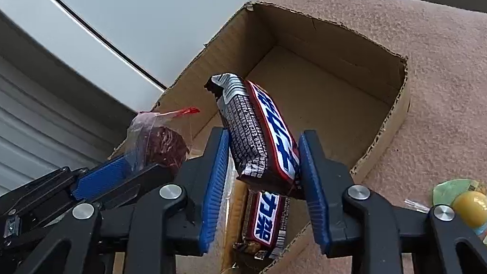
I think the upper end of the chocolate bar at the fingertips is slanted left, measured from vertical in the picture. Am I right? Yes.
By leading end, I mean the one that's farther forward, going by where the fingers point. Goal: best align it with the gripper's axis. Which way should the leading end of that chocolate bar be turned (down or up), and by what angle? Turn it down by 23°.
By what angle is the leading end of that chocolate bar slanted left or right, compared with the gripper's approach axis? Left by 20°.
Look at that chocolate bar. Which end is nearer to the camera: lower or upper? Lower.
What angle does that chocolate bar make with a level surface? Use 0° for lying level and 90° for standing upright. 4°.
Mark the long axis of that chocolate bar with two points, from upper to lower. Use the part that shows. (229, 69) and (285, 199)
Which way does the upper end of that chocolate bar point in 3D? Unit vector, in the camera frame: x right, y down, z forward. [-0.29, -0.75, 0.59]
